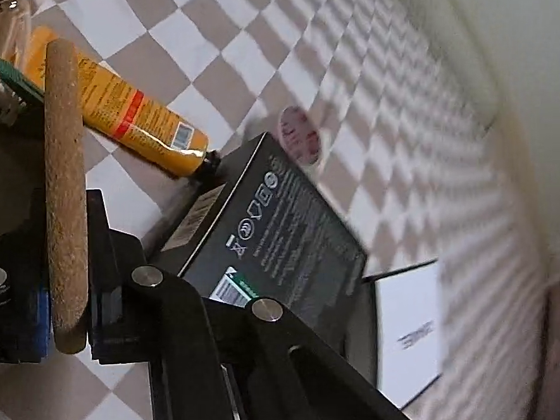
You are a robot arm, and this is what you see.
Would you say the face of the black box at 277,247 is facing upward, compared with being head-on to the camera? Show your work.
Normal (right, down, forward): [0.70, -0.27, -0.66]
Result: yes

